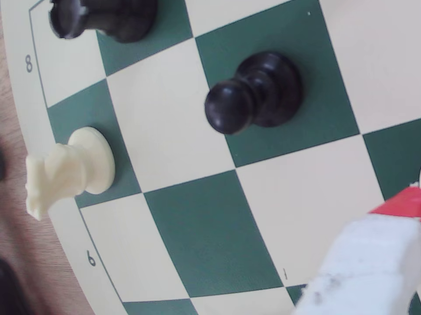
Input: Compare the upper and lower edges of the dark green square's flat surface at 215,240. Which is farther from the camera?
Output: the lower edge
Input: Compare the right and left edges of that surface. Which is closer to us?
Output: the right edge
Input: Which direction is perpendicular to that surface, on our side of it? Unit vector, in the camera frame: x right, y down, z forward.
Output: [-0.45, 0.26, -0.85]
